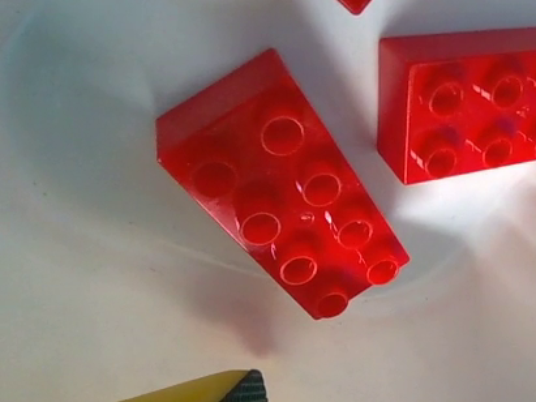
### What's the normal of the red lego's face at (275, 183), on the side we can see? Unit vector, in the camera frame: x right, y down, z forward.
[0.19, 0.50, -0.85]

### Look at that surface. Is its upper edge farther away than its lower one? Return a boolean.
false

